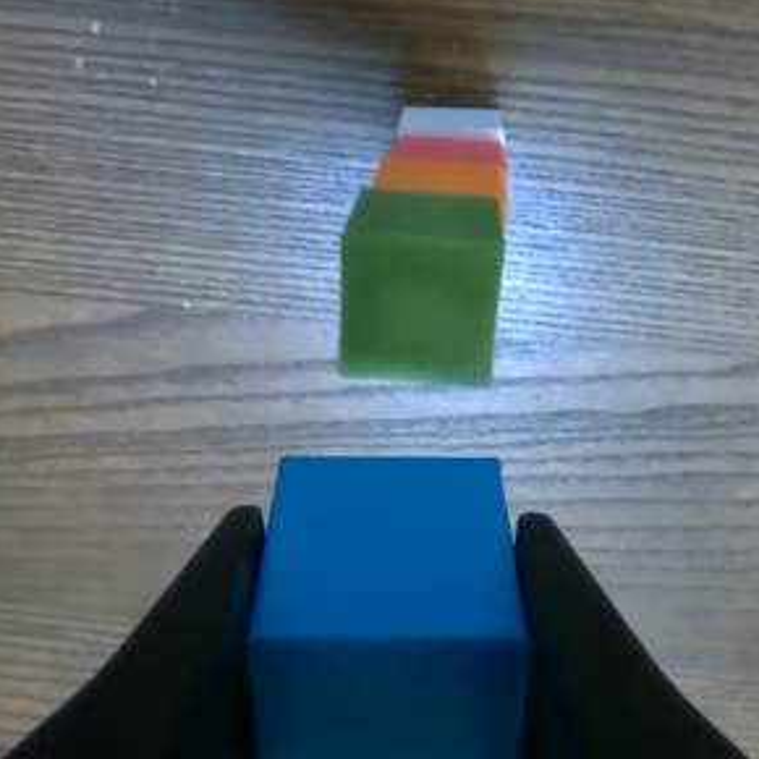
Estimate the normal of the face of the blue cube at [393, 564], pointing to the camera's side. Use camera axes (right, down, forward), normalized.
(0.03, -0.82, -0.58)
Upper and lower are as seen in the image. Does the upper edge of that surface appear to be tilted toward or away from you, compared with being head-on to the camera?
away
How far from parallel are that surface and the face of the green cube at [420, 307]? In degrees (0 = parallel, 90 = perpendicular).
81°
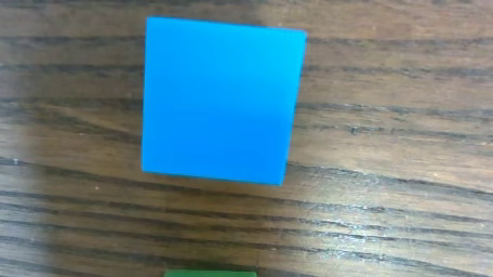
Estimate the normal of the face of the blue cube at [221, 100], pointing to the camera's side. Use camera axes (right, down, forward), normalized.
(0.02, 0.12, -0.99)
